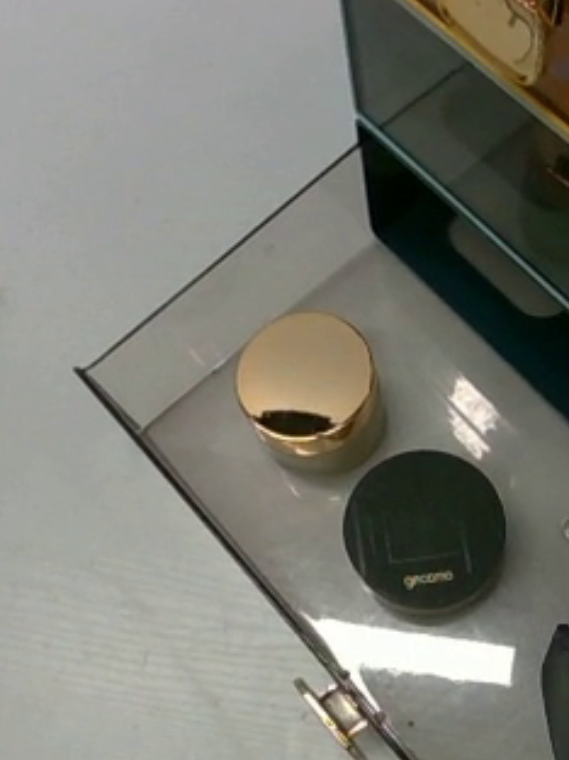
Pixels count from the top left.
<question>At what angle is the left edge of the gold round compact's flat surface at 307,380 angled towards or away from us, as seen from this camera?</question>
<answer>7 degrees away</answer>
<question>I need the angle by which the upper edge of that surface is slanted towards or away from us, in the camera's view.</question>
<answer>22 degrees away</answer>
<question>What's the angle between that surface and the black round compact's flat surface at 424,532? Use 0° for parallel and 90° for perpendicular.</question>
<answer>2 degrees</answer>
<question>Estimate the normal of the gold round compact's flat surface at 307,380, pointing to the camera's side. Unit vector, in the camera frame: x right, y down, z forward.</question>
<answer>x=-0.14, y=-0.38, z=-0.92</answer>
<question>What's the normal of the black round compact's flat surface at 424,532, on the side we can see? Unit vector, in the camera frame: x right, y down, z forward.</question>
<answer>x=-0.14, y=-0.40, z=-0.91</answer>
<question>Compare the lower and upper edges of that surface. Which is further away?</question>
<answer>upper</answer>
